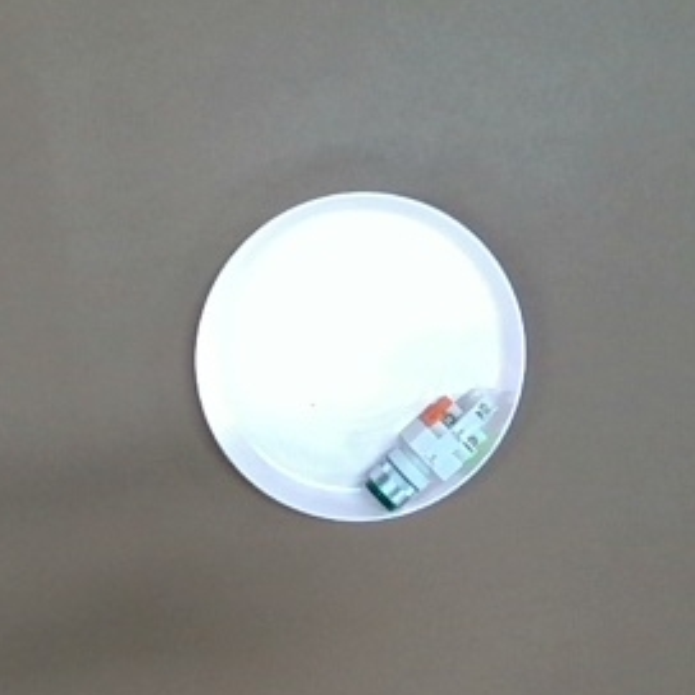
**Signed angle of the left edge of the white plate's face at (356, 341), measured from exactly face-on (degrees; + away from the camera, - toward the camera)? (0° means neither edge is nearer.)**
-5

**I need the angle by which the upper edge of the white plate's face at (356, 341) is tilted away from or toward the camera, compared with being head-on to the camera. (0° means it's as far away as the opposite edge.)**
Toward the camera by 4°.

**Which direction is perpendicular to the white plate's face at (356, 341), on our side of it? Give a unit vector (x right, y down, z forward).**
(0.08, 0.08, -0.99)

